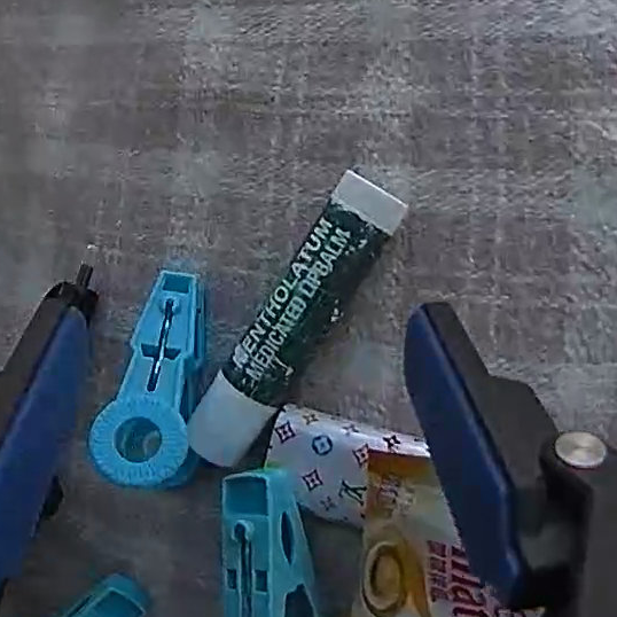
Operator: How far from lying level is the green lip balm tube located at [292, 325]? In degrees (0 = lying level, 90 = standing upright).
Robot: 3°
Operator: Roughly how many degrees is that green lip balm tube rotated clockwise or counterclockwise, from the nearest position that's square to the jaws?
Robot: 33° clockwise
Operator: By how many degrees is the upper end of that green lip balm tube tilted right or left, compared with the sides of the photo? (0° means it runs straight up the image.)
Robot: 33° right
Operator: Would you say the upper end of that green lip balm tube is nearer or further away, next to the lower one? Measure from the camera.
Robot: nearer
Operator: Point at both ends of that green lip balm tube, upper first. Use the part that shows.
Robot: [379, 186] and [201, 461]
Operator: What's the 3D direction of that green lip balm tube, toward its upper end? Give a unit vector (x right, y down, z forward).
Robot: x=0.53, y=-0.84, z=-0.11
